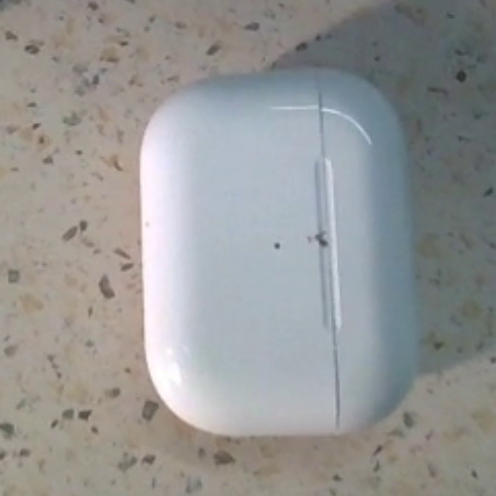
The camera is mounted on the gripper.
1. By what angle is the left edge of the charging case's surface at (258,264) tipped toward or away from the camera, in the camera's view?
7 degrees away from the camera
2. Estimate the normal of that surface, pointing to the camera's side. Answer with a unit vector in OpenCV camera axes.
x=-0.13, y=-0.01, z=-0.99
